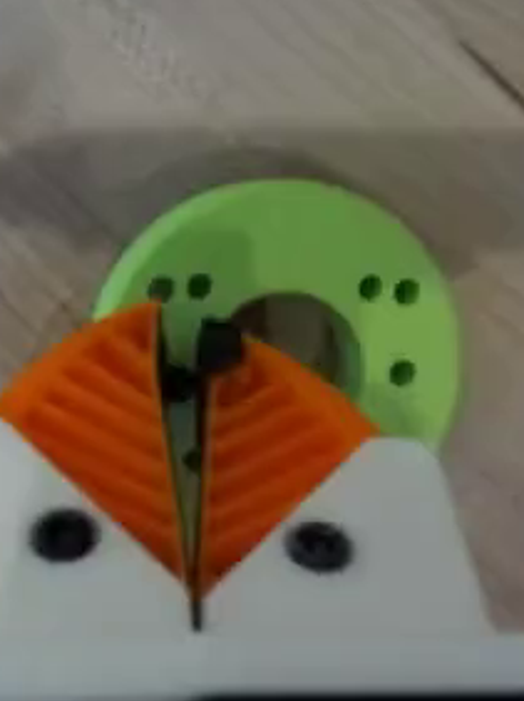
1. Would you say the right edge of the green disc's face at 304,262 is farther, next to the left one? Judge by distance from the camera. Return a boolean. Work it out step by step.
Normal (right, down, forward): [0.14, 0.16, -0.98]
Result: true
